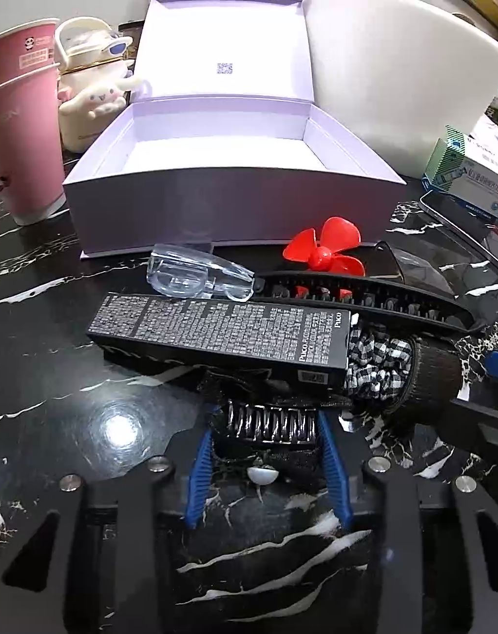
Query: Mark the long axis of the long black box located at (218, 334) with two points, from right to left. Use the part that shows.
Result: (349, 349) and (89, 318)
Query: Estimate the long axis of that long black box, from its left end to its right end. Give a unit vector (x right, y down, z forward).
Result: x=0.96, y=0.09, z=-0.27
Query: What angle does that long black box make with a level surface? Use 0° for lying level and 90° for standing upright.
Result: 14°
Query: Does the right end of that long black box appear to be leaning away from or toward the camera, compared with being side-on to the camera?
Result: toward
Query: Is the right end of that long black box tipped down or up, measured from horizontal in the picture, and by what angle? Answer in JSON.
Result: {"direction": "down", "degrees": 7}
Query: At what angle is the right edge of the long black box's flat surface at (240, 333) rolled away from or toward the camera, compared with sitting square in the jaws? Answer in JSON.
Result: {"direction": "toward", "degrees": 8}
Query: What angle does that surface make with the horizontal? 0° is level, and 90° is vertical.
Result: 14°
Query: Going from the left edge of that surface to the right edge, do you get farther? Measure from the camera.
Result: no
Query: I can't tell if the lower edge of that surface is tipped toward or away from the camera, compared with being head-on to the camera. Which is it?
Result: toward
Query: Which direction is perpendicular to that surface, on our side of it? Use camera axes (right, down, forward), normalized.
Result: x=-0.17, y=-0.59, z=-0.79
